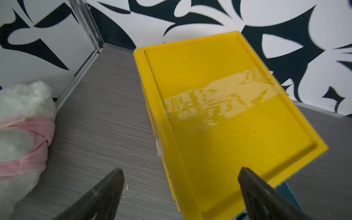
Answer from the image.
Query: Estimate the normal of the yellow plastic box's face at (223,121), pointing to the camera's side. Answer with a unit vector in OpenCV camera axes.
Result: [0.11, -0.40, -0.91]
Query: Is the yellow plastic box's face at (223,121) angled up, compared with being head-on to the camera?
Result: Yes.
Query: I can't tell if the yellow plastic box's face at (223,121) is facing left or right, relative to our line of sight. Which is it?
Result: Right.
